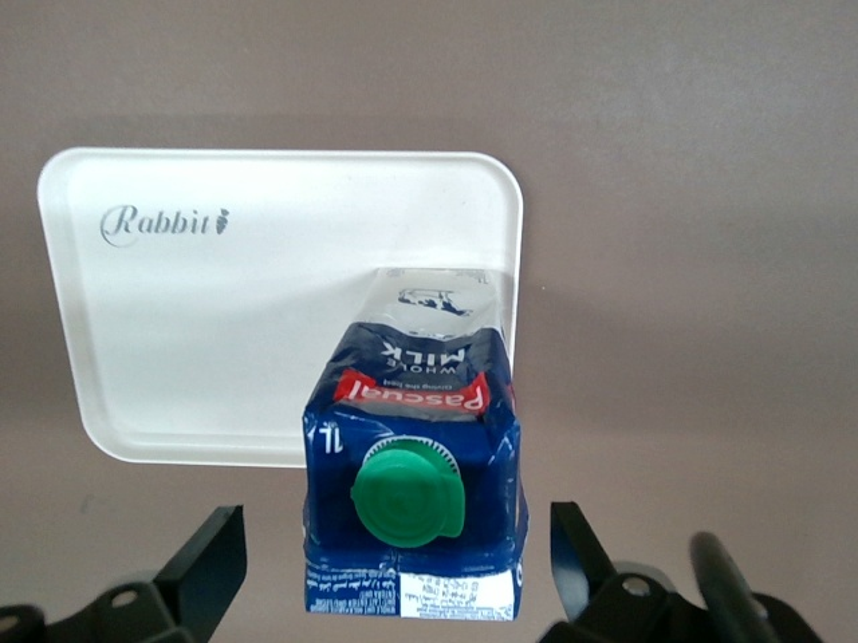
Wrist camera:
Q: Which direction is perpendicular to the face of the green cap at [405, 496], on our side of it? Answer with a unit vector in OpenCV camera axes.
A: [-0.06, 0.18, -0.98]
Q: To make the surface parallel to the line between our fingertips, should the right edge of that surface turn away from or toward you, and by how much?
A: Turn it 3 deg away from me
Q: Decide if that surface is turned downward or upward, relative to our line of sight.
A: Down
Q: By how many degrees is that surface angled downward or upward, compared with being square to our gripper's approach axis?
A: 4 deg down
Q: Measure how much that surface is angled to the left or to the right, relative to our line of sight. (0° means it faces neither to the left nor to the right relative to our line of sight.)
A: 6 deg left
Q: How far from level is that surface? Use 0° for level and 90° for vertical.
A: 6 deg
